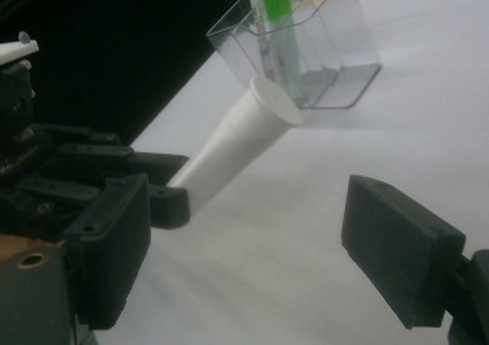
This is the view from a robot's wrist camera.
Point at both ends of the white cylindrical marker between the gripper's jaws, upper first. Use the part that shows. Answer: (283, 90) and (179, 204)
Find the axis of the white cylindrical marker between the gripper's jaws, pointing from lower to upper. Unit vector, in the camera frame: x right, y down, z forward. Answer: [0.60, -0.59, -0.53]
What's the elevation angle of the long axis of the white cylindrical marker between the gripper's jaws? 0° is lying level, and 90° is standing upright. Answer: 21°
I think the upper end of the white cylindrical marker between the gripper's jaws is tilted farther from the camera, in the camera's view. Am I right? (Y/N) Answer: N
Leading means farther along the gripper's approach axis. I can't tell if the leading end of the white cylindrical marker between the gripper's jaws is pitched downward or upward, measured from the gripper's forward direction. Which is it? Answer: downward
